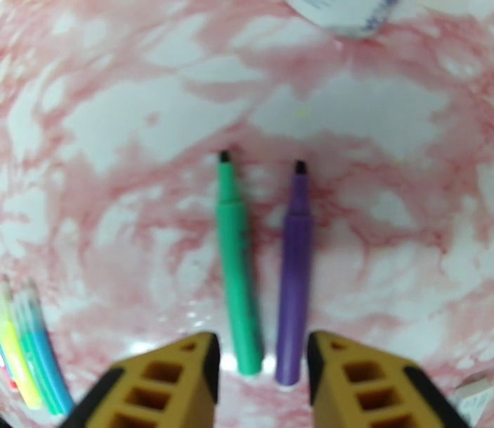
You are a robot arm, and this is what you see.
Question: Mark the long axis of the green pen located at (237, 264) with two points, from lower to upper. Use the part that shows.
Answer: (252, 374) and (225, 150)

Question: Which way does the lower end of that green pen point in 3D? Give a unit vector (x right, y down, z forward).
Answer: x=0.11, y=0.99, z=0.00

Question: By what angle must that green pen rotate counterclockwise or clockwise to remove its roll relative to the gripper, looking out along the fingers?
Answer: Turn it clockwise by 6 degrees.

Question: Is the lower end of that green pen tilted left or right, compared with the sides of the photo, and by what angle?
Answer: Right by 7 degrees.

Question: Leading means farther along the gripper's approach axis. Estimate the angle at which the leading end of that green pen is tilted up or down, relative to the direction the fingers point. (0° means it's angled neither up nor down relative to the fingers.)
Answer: Up by 61 degrees.

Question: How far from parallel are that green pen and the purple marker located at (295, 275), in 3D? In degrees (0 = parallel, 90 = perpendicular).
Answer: 9 degrees.

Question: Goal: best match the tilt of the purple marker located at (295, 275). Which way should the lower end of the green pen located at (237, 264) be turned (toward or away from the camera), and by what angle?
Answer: 0 degrees.

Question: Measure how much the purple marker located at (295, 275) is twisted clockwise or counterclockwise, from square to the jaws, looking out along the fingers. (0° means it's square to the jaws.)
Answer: Clockwise by 4 degrees.

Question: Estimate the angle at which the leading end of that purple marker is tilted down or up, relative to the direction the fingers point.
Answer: Up by 60 degrees.

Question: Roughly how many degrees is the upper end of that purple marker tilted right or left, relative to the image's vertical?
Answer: Right by 4 degrees.

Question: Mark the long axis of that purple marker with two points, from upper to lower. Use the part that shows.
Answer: (300, 160) and (286, 385)

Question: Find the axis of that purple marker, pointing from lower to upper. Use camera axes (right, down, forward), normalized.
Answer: x=0.05, y=-1.00, z=0.00

